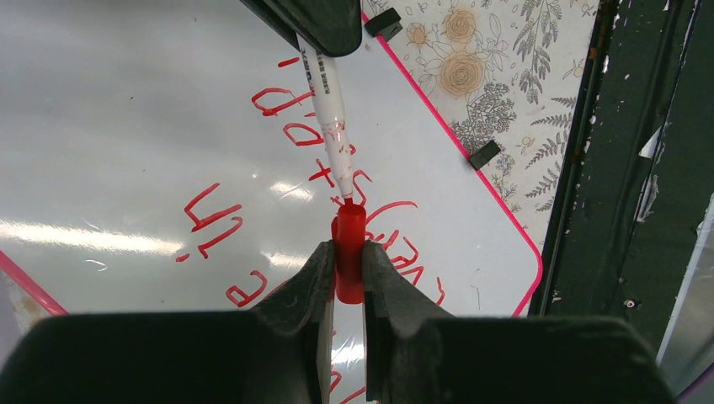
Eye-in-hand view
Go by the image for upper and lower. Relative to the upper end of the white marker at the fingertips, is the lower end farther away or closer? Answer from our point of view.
Farther away
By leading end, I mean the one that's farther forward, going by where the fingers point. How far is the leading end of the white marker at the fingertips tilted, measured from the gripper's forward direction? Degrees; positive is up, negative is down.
68
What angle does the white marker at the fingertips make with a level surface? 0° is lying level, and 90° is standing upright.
11°
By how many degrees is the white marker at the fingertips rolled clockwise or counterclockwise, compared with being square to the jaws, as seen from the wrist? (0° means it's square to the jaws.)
Counterclockwise by 11°
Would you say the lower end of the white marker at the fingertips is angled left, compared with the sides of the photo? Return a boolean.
False
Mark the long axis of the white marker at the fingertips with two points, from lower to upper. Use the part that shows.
[348, 198] and [312, 32]
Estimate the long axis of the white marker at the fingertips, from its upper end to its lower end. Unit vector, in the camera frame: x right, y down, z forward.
(0.18, 0.87, 0.46)
